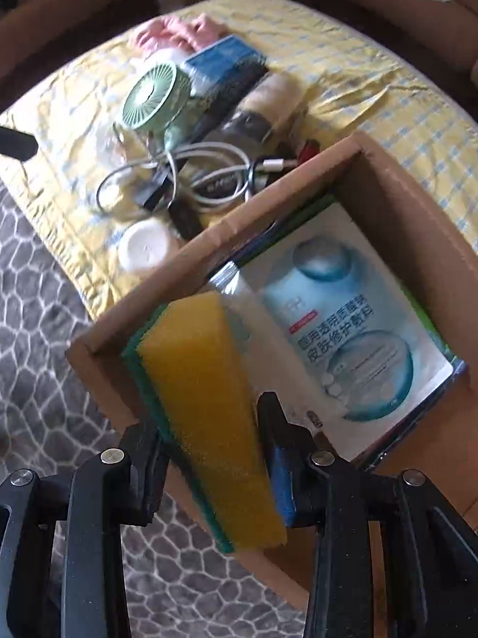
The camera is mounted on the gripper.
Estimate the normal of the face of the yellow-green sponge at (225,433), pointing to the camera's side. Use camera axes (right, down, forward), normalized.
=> [0.00, 0.15, -0.99]
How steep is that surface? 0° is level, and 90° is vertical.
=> 17 degrees
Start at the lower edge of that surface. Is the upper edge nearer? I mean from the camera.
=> yep
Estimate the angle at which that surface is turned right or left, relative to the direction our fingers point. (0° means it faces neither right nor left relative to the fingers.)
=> 5 degrees left
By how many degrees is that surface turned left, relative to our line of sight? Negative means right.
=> 3
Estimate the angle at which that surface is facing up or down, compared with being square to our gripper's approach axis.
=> 6 degrees up
